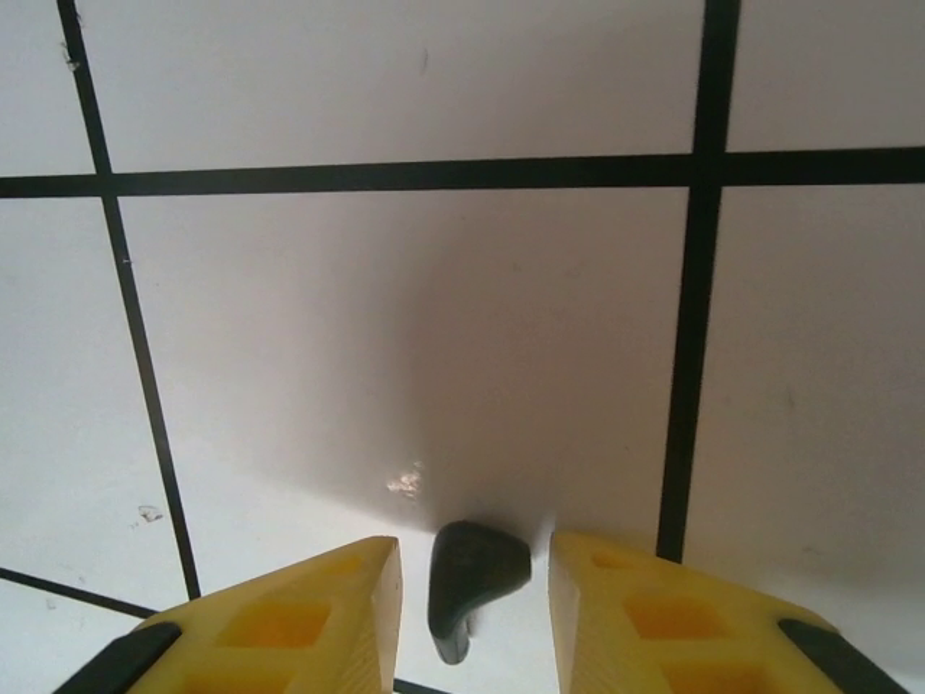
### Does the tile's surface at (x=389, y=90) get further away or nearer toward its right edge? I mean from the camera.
Nearer.

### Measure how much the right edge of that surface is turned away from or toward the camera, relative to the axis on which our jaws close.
Toward the camera by 18 degrees.

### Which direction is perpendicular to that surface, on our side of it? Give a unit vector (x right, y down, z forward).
(-0.32, 0.29, -0.90)

